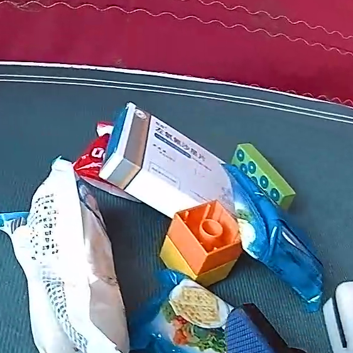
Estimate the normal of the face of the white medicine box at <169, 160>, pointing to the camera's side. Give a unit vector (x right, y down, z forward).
x=0.59, y=-0.61, z=-0.53
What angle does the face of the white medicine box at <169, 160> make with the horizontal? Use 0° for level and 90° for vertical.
22 degrees
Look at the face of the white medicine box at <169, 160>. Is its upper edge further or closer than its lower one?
further
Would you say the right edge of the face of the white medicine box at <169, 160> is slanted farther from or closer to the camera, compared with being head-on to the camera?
farther from the camera
